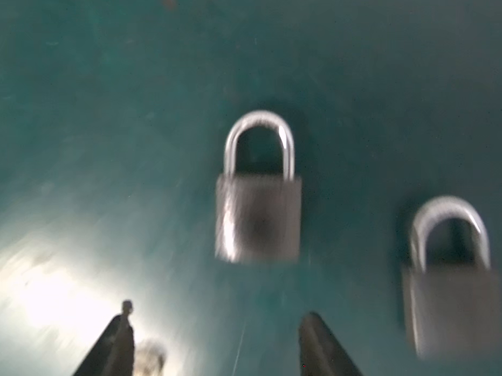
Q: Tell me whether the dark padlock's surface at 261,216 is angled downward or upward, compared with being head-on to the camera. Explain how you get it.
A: Normal (right, down, forward): [0.05, 0.16, -0.99]
Result: downward
